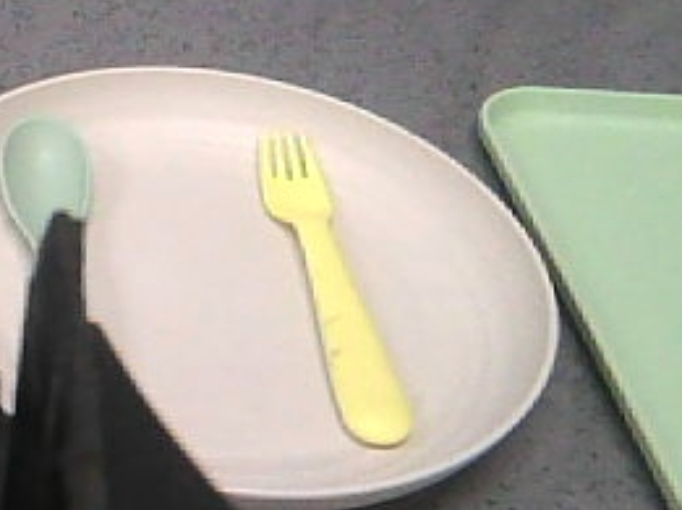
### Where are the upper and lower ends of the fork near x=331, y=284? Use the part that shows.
x=276, y=130 and x=389, y=447

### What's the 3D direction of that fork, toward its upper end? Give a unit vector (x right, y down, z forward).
(-0.23, -0.64, 0.74)

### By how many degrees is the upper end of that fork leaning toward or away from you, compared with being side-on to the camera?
47° away.

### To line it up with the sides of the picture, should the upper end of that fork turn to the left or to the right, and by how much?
Turn it 20° right.

